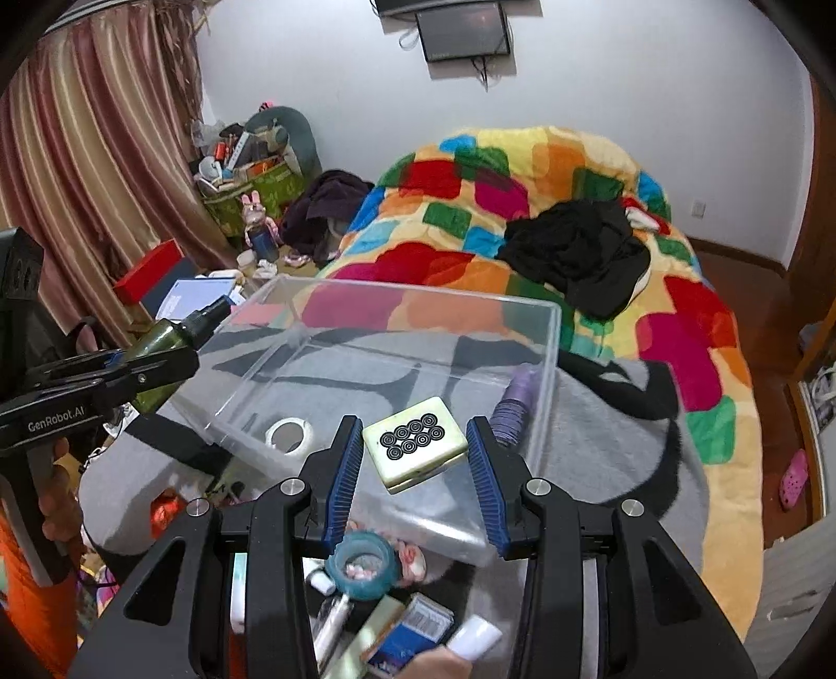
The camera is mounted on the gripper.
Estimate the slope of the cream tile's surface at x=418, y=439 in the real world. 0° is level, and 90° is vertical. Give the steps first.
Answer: Normal (right, down, forward): x=-0.11, y=-0.66, z=-0.74
Up: x=-0.13, y=-0.76, z=-0.64
Result: 8 degrees.
